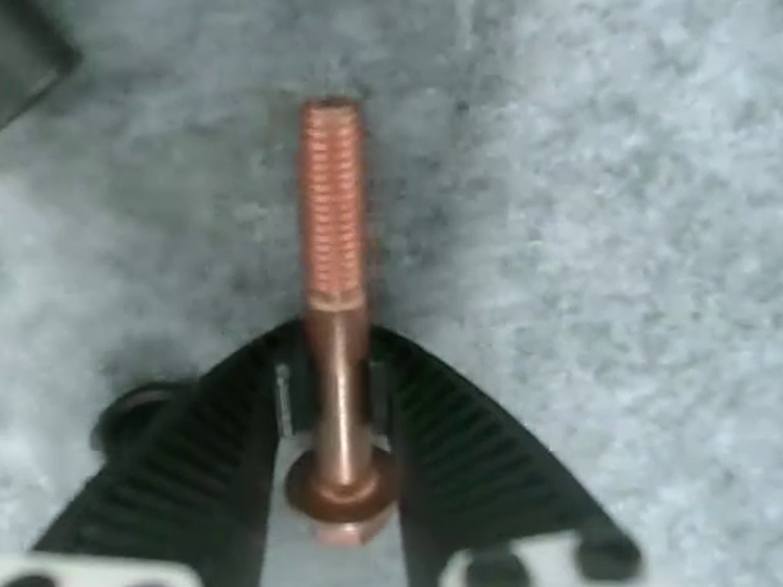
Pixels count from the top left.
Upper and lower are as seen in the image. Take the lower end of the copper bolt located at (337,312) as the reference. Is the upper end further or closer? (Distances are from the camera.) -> Closer
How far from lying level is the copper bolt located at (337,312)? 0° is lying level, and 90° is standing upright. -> 3°
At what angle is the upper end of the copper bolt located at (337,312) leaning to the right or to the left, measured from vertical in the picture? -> 2° left
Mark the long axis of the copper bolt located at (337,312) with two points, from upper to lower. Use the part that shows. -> (330,99) and (345,544)
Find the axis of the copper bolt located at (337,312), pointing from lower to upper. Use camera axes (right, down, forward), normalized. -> [0.00, -0.89, -0.45]
